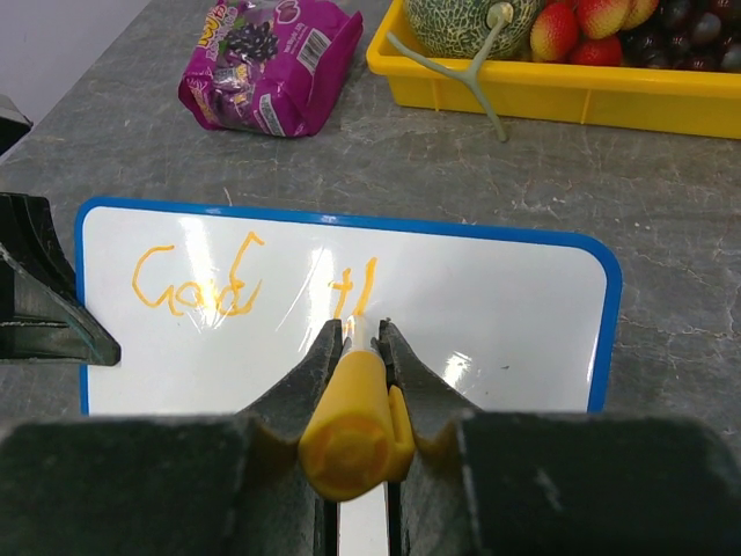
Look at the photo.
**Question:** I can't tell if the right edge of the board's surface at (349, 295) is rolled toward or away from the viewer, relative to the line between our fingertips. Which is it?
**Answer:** toward

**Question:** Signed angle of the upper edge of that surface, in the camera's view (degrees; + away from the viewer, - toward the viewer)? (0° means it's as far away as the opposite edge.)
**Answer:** -9

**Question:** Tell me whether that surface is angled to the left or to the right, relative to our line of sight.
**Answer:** left

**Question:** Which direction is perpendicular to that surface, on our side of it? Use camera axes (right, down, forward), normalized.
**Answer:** (-0.31, 0.10, -0.94)

